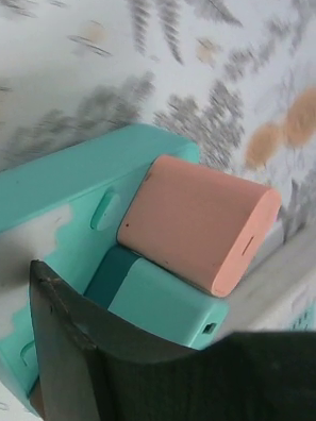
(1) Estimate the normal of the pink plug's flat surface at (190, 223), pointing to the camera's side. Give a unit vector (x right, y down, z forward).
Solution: x=-0.32, y=-0.18, z=-0.93
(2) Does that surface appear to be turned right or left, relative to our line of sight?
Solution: left
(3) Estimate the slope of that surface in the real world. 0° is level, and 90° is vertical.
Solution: 76°
